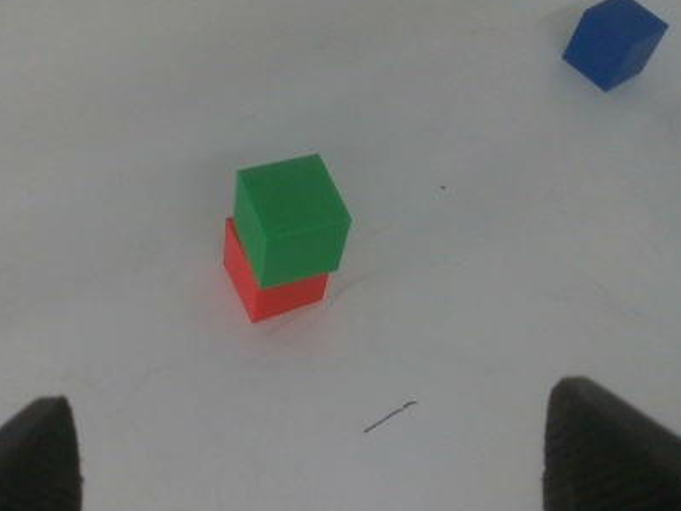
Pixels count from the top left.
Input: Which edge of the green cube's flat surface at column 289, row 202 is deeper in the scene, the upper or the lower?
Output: Upper
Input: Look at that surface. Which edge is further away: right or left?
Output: Right
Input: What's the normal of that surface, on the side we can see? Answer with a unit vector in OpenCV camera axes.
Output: x=0.18, y=-0.54, z=-0.82
